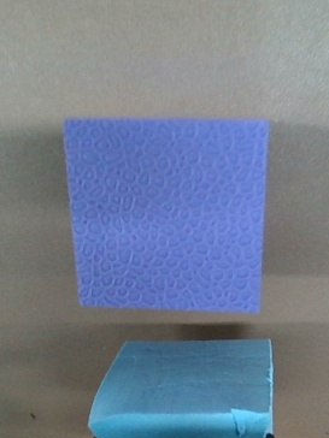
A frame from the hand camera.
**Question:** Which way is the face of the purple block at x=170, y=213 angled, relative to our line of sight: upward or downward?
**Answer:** downward

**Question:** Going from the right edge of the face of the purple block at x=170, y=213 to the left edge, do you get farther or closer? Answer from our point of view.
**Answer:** farther

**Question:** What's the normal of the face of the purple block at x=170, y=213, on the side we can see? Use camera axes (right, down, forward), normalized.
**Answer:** [-0.18, 0.22, -0.96]

